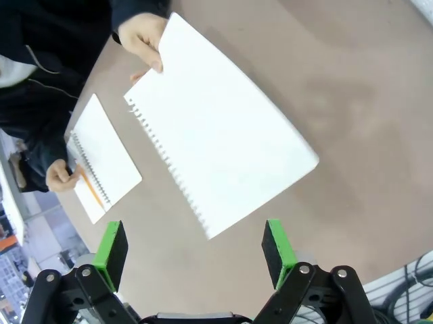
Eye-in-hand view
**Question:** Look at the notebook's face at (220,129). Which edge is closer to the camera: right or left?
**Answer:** The right edge.

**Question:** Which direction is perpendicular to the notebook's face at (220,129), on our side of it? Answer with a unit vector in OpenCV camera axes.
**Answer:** (-0.58, 0.18, -0.80)

